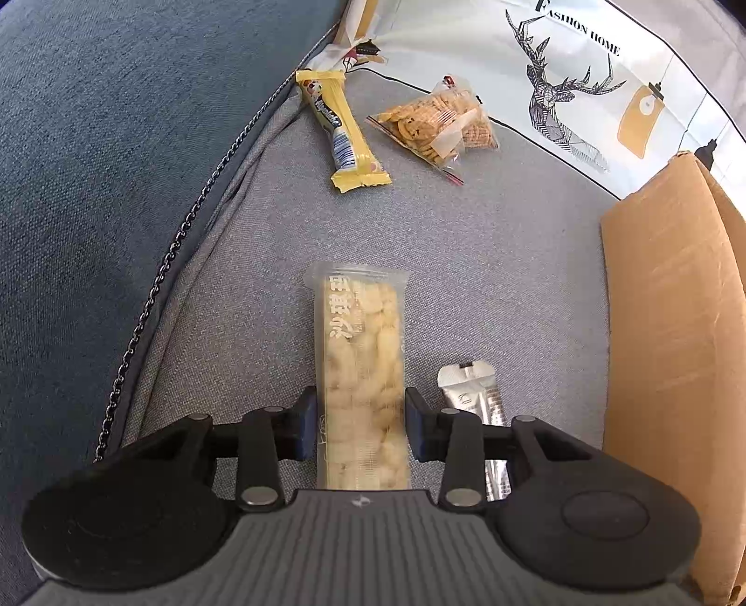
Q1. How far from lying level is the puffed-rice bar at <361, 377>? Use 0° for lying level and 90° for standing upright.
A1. 2 degrees

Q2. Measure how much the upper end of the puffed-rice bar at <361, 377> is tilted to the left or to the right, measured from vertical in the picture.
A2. 1 degree left

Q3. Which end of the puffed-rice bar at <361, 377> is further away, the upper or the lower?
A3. upper

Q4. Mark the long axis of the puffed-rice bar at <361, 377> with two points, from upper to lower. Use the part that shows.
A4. <360, 262> and <363, 491>

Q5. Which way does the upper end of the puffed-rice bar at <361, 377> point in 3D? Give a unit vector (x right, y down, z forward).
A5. [-0.02, -0.92, 0.40]

